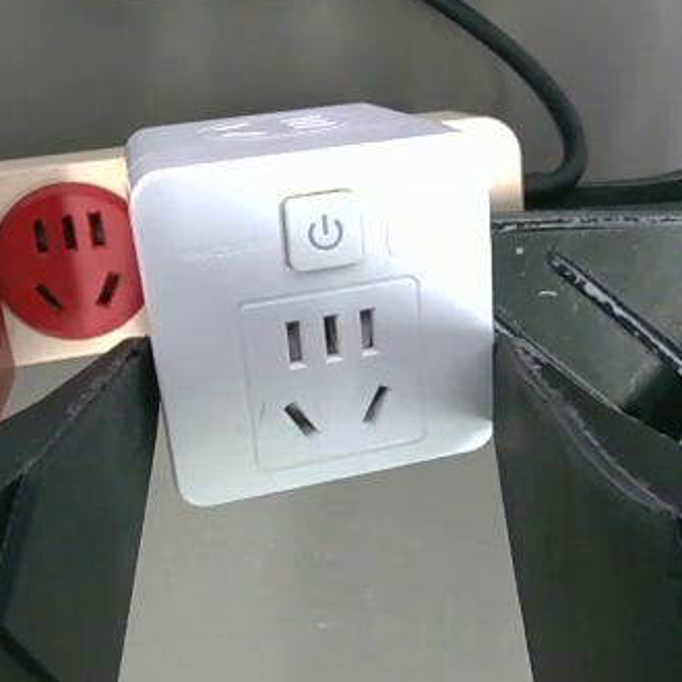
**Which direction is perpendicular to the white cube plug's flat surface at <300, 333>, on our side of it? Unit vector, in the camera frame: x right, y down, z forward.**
[0.26, 0.33, -0.91]

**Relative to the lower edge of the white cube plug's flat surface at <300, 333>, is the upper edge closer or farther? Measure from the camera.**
closer

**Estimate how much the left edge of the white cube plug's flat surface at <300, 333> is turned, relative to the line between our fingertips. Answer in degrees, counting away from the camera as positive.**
-15

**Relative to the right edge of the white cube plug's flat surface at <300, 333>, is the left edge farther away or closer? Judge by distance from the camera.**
closer

